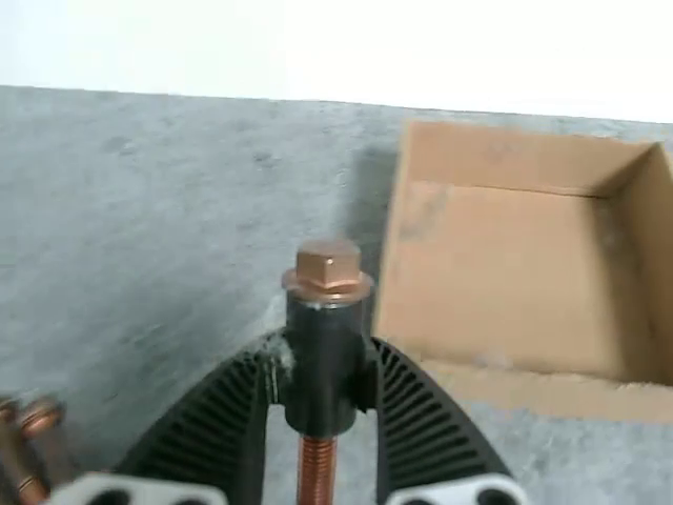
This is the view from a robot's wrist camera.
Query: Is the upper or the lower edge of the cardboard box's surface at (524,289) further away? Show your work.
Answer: Normal (right, down, forward): x=0.01, y=-0.63, z=-0.78
Result: upper
